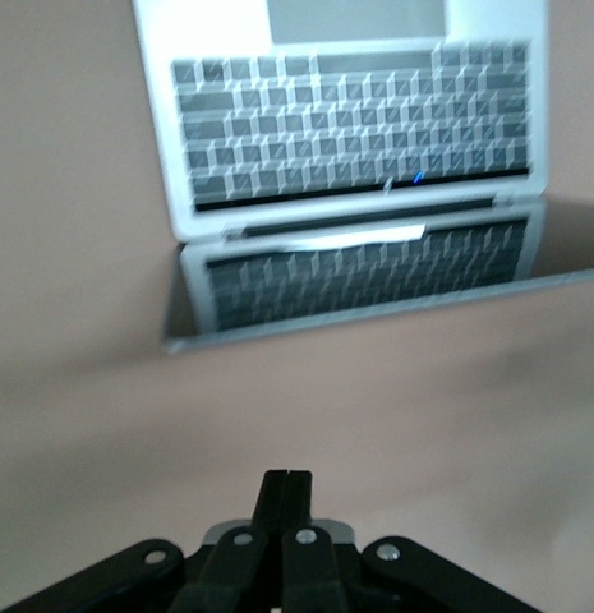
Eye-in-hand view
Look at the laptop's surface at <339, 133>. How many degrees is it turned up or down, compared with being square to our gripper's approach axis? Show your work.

Normal (right, down, forward): [0.19, 0.21, -0.96]
Fingers: [0.05, -0.08, 1.00]
Result: Down by 8 degrees.

